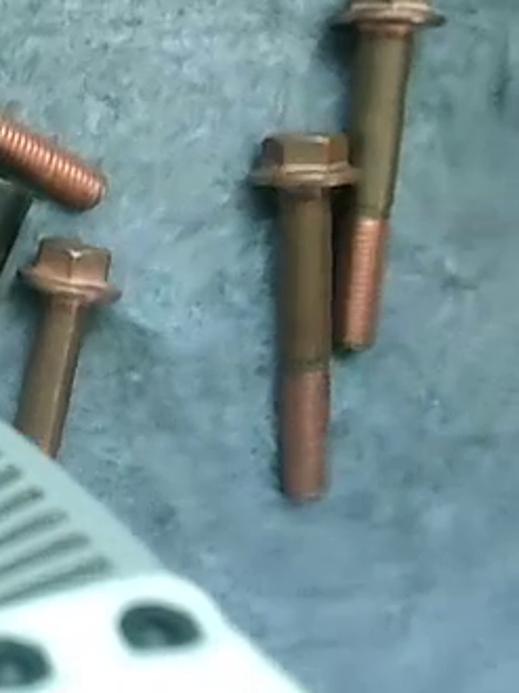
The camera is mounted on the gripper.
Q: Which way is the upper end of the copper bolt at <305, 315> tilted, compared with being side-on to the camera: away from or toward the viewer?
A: toward
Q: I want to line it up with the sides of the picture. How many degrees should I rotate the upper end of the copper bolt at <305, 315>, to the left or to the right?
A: 0°
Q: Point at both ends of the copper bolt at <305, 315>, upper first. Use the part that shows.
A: <307, 134> and <304, 502>
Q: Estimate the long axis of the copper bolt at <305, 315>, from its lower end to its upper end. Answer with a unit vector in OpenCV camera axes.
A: (0.03, -0.96, -0.28)
